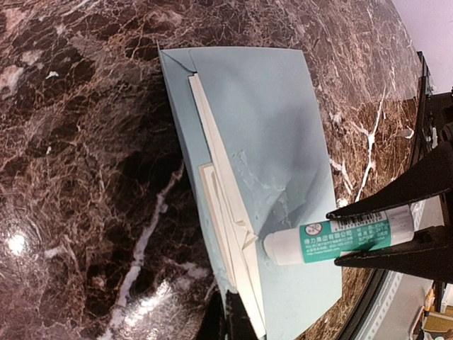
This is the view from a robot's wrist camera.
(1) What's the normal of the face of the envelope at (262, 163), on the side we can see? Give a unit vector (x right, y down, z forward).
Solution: x=0.51, y=-0.02, z=-0.86
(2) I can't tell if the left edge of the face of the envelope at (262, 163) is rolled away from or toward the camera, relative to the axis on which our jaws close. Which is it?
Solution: Toward
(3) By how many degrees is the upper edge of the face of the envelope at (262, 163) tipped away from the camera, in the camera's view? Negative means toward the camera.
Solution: 3
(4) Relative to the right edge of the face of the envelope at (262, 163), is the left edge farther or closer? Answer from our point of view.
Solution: Closer
